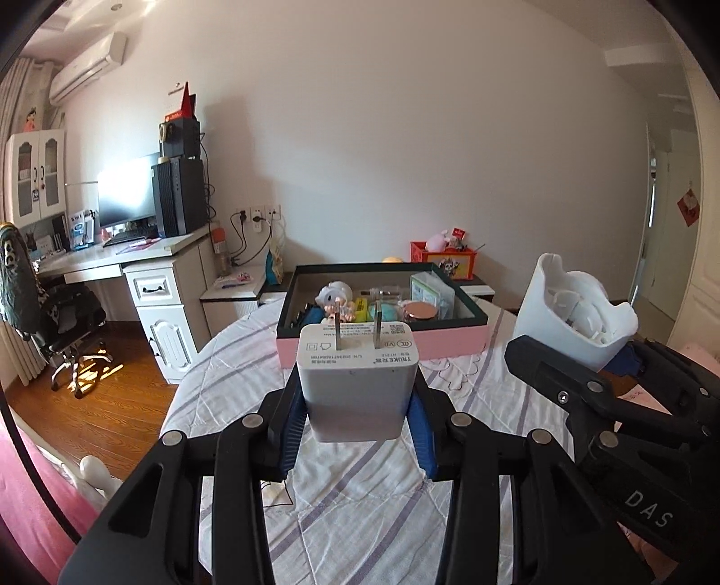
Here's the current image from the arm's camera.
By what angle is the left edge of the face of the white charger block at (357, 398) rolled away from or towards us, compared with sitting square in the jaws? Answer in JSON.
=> {"direction": "towards", "degrees": 1}
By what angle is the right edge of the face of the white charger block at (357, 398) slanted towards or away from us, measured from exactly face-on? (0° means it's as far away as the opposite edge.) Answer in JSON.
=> {"direction": "away", "degrees": 4}
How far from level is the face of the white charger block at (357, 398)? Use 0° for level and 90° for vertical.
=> 86 degrees.
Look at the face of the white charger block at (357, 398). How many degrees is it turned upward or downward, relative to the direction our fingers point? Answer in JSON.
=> {"direction": "down", "degrees": 14}
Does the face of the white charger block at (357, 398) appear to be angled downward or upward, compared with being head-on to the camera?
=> Down.
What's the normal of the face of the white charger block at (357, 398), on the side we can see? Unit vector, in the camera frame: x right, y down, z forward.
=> x=0.05, y=0.47, z=-0.88
